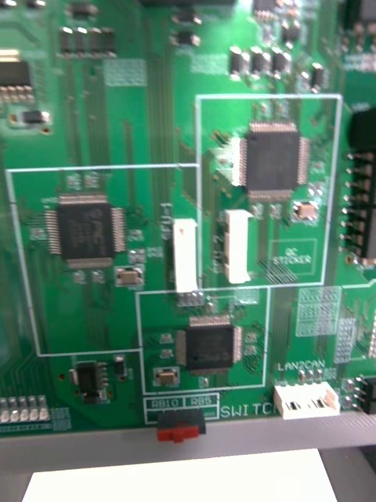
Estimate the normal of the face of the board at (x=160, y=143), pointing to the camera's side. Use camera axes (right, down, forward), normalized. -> [0.08, 0.26, -0.96]
